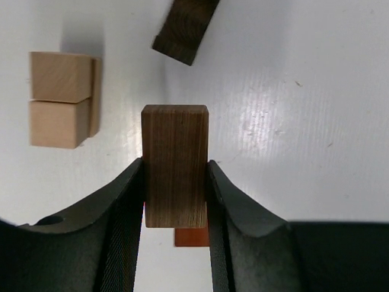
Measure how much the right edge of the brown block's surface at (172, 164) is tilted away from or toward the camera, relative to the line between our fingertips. toward by 1°
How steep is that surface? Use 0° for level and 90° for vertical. 3°
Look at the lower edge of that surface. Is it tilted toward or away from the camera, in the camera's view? away
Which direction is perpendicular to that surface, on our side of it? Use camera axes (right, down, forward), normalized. x=0.00, y=0.26, z=-0.97
